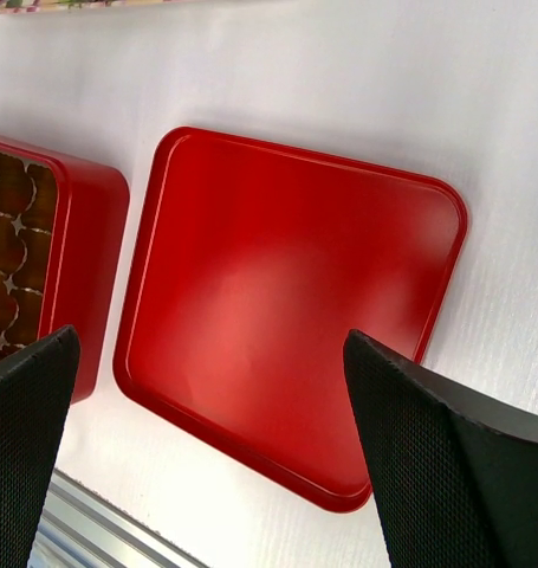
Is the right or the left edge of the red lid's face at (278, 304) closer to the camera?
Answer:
Right
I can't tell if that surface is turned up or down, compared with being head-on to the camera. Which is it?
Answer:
Down
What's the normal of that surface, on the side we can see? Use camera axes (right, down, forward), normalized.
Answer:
x=-0.42, y=0.10, z=-0.90
